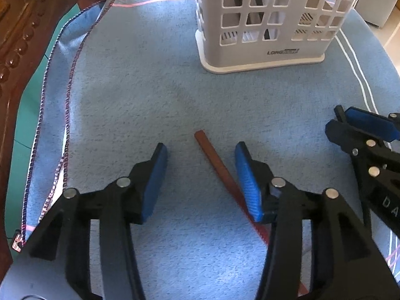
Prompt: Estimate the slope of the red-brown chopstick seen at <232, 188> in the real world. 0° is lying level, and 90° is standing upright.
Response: 1°

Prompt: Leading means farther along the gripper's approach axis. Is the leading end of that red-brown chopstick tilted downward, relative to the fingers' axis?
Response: no

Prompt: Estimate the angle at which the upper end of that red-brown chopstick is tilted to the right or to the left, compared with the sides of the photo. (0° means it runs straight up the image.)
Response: 32° left

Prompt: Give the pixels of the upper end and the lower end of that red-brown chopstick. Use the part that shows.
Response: <197, 130> and <268, 244>

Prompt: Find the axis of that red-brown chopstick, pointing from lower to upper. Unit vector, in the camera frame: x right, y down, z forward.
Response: x=-0.49, y=-0.84, z=0.22

